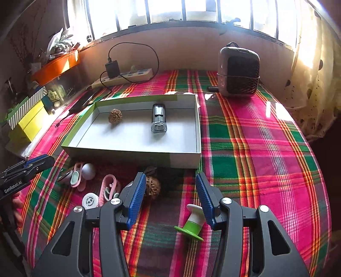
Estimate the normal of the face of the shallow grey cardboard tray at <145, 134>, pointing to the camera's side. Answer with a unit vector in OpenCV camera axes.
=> (-0.08, -0.68, -0.73)
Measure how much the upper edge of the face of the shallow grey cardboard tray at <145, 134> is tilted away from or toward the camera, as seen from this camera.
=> 46 deg away.
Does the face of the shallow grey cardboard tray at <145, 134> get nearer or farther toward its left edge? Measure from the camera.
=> Farther.
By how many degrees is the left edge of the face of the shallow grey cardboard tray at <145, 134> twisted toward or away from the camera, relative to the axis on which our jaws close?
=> 5 deg away.
